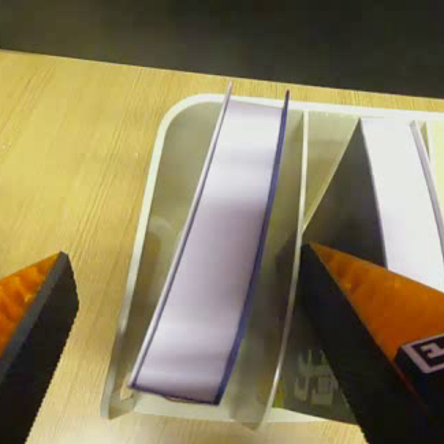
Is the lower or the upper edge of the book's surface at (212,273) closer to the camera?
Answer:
Lower.
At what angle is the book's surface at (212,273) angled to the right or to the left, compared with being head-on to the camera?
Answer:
2 deg right.
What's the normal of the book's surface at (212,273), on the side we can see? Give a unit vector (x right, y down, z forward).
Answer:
[0.05, -0.41, -0.91]
